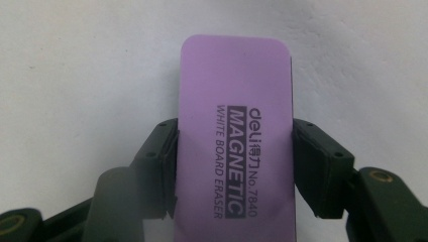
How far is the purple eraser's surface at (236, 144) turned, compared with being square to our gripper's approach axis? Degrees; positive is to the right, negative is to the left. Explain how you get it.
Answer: Normal (right, down, forward): (0.04, -0.11, -0.99)
Fingers: (-0.01, -0.31, 0.95)
Result: 2
